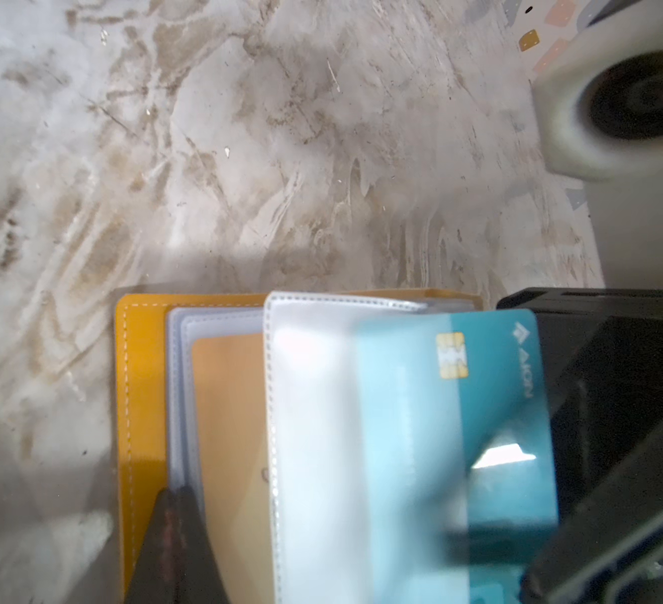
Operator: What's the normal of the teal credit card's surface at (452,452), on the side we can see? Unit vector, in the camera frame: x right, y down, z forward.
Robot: x=0.54, y=-0.11, z=-0.84
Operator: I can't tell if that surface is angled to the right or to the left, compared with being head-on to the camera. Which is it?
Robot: To the right
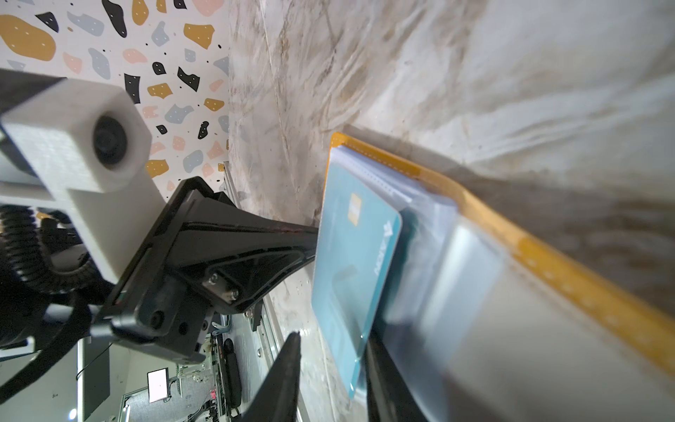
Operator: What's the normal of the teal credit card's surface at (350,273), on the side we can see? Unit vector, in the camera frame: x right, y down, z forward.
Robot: x=-0.88, y=0.02, z=-0.48
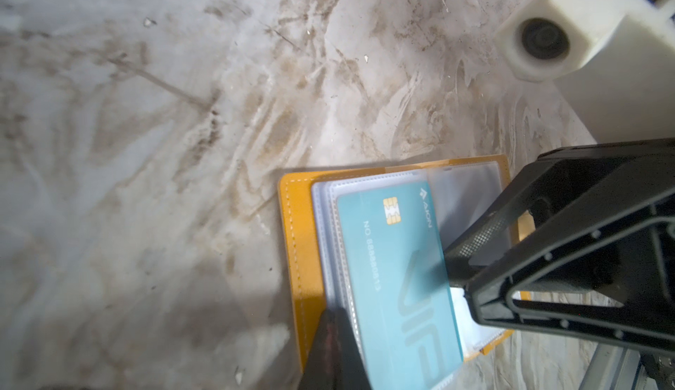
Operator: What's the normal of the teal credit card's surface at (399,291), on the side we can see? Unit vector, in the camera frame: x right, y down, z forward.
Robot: x=0.43, y=-0.13, z=-0.89
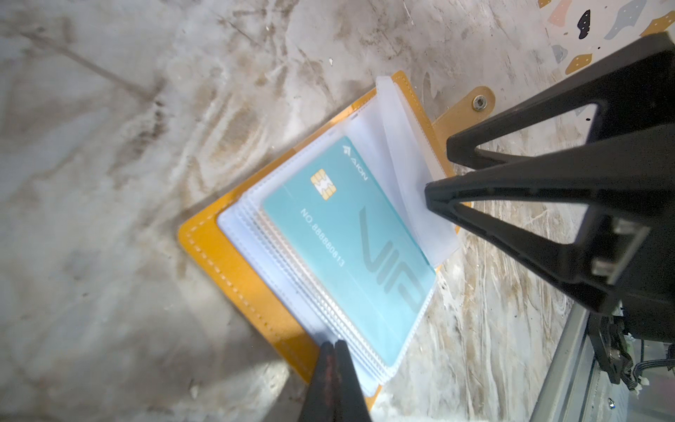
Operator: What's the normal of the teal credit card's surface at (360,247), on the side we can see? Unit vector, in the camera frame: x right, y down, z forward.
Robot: x=0.55, y=-0.21, z=-0.81
